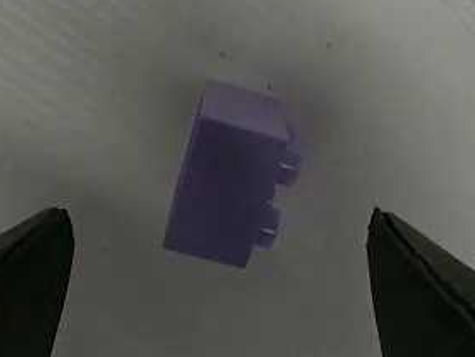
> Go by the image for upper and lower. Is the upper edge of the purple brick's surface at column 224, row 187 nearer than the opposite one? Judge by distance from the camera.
yes
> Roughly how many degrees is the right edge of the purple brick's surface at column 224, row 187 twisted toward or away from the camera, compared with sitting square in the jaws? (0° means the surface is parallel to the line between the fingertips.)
away by 2 degrees
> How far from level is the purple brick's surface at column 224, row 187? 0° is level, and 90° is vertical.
1 degree
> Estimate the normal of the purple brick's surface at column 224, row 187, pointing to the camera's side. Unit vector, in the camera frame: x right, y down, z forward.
(0.01, 0.35, -0.94)
